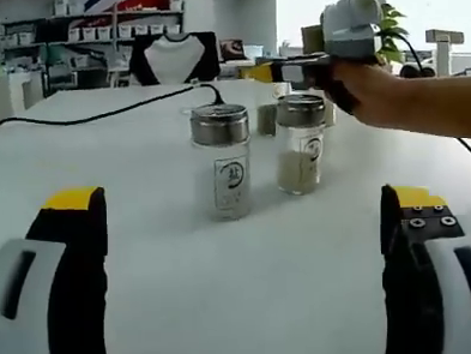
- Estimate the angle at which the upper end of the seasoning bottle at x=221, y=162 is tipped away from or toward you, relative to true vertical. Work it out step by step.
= Ends: upper x=219, y=104; lower x=224, y=219
Axis, lower to upper (right, down, forward): (-0.03, -0.94, -0.35)
Up: (-0.13, -0.87, -0.47)
Result: away by 7°
